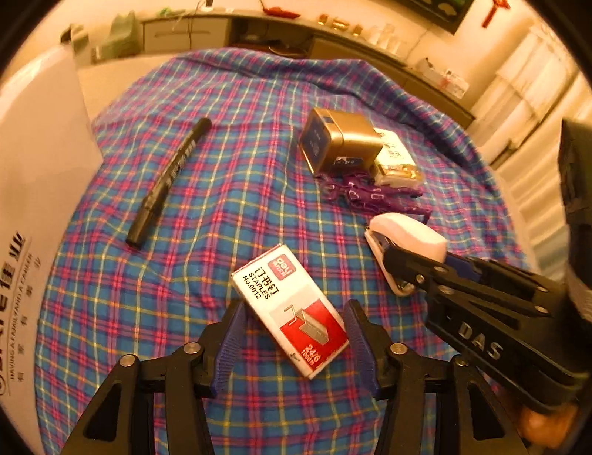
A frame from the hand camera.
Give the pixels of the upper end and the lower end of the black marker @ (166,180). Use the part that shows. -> (207,118) and (133,247)
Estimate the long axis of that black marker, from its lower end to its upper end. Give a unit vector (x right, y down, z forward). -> x=0.15, y=-0.84, z=0.52
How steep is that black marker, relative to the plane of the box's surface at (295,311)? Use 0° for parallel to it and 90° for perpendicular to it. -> 1°
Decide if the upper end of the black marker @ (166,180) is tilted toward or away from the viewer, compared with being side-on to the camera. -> away
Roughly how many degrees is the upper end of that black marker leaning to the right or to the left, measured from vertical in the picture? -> 30° right
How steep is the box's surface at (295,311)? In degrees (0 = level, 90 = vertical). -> 1°
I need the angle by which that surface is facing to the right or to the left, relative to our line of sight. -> 16° right
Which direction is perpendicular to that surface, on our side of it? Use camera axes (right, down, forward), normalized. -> x=0.27, y=-0.49, z=-0.83
